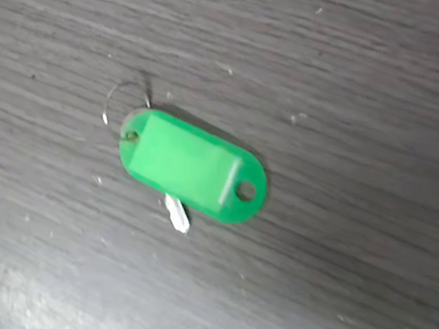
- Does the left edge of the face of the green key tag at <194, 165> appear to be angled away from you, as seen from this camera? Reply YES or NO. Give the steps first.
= Normal (right, down, forward): [-0.10, 0.05, -0.99]
Result: YES
